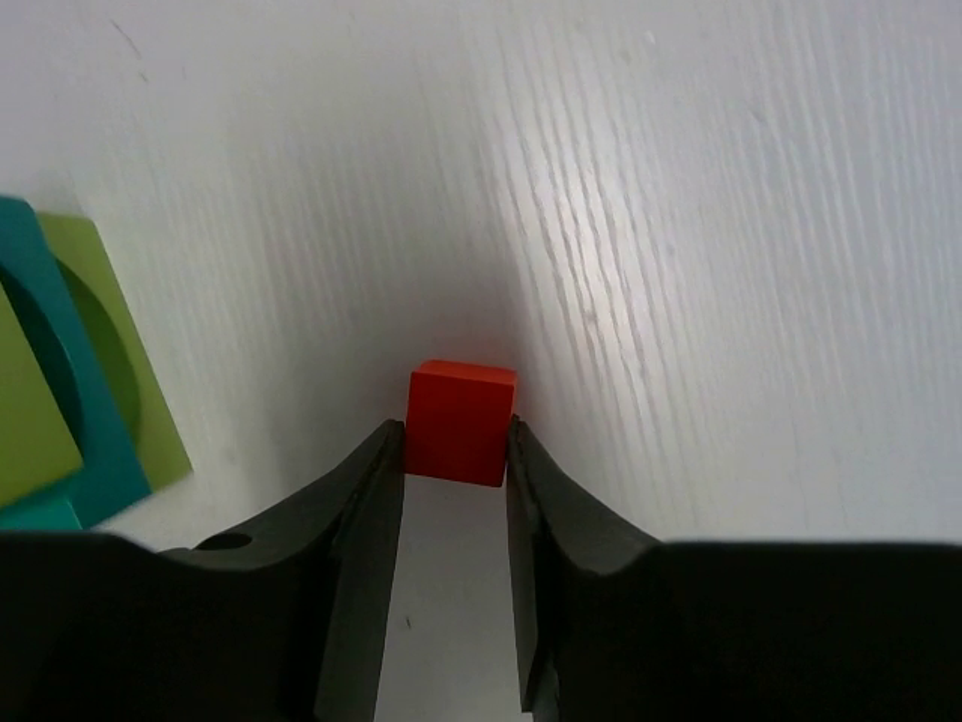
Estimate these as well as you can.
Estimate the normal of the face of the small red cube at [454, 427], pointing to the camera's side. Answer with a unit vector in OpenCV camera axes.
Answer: [-0.11, 0.03, -0.99]
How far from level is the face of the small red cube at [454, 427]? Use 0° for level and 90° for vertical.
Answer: 7 degrees
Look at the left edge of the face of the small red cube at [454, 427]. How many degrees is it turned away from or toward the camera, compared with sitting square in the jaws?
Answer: away by 6 degrees
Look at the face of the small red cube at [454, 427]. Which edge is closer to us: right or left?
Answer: right
